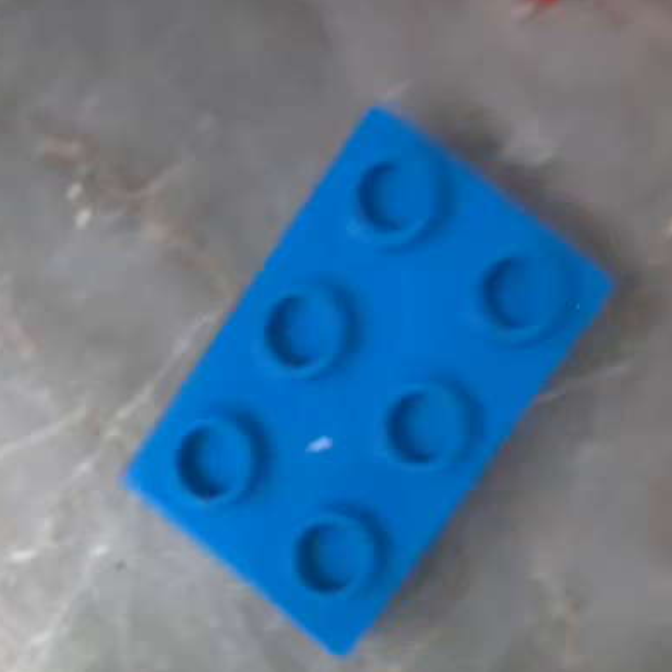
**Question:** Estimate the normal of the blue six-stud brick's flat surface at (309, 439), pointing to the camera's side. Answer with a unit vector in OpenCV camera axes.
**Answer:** x=-0.02, y=-0.15, z=-0.99

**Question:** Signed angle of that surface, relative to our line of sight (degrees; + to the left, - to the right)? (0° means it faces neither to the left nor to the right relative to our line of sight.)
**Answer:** 2

